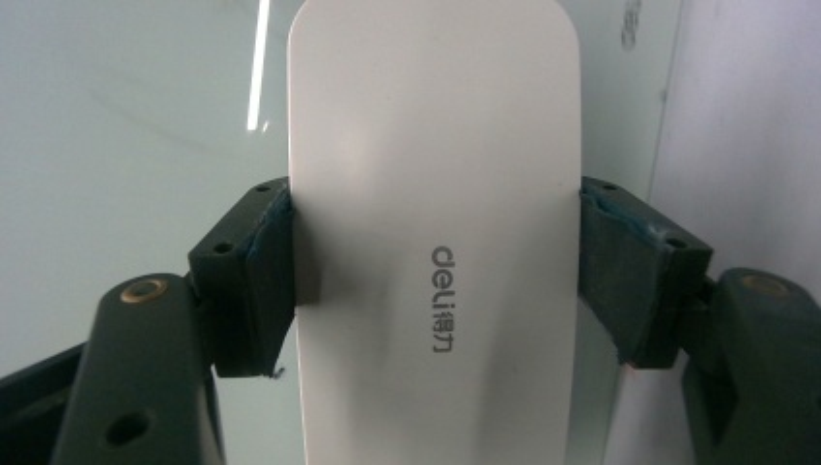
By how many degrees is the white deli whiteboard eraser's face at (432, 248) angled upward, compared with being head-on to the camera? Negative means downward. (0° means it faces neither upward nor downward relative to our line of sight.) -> -8
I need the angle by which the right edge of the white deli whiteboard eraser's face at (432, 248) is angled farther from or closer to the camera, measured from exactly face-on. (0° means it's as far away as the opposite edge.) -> 4° farther
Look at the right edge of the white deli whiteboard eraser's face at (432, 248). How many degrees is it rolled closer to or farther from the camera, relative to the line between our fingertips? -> 1° farther
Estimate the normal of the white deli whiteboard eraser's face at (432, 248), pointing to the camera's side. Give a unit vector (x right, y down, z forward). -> (0.01, 0.11, -0.99)
